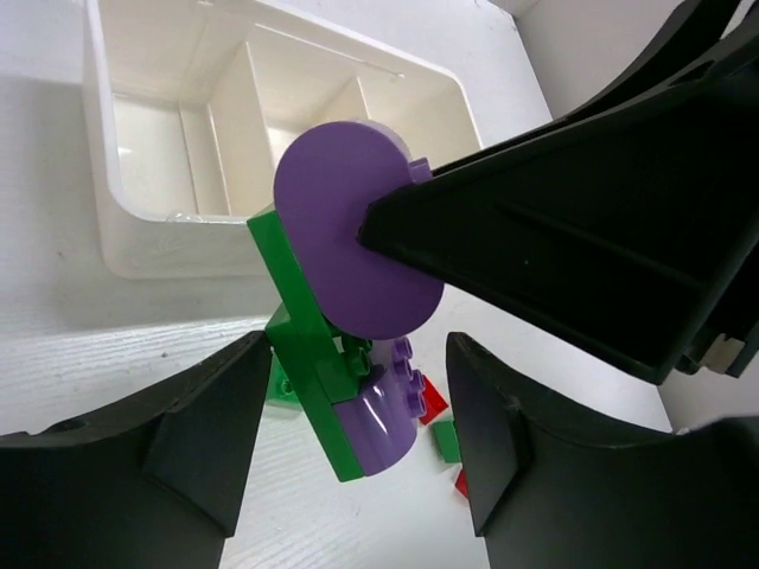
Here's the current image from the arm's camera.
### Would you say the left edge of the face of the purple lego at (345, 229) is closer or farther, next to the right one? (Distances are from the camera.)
farther

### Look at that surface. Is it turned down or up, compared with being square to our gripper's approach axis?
up

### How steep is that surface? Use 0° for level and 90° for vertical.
63°

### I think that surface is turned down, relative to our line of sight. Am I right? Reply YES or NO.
YES

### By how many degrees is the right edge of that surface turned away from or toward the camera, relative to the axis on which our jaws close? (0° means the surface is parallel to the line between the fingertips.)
7° toward

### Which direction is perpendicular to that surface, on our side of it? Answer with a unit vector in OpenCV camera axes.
(-0.13, 0.38, -0.92)

